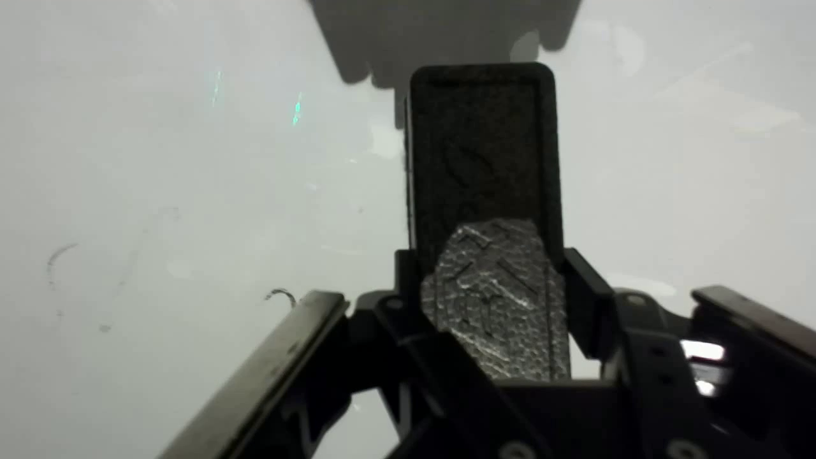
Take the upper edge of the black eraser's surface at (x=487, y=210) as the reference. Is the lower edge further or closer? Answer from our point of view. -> Closer.
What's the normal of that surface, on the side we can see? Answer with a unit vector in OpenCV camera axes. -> (0.04, -0.15, -0.99)
